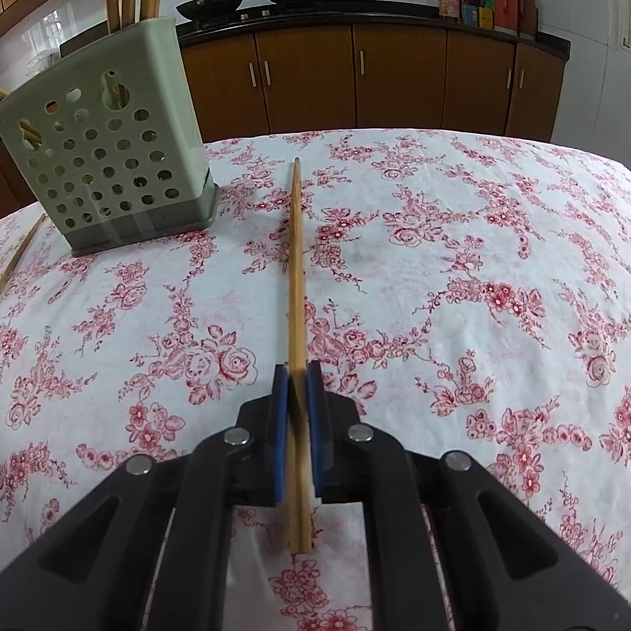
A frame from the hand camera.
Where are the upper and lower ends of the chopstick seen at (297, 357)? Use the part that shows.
(294, 157) and (300, 553)
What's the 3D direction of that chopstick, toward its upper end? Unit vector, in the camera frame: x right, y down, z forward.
x=-0.05, y=-0.82, z=0.58
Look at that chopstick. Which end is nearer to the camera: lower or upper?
lower
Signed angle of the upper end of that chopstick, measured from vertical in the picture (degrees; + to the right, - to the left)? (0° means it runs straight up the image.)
-1
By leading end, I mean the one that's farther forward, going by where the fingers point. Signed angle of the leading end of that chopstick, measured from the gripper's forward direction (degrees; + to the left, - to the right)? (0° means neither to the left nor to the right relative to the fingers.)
1
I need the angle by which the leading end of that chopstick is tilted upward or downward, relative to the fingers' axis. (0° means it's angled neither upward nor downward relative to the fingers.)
up by 37 degrees
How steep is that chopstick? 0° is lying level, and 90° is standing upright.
1 degree
